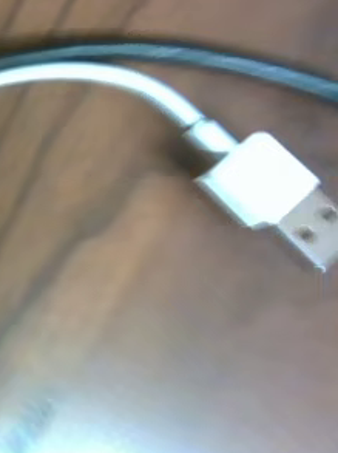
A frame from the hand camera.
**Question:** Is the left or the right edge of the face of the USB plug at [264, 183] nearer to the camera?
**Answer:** the left edge

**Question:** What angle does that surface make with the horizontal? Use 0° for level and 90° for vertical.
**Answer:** 2 deg

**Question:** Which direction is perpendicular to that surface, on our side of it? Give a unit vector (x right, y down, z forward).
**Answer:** (0.48, 0.01, -0.88)

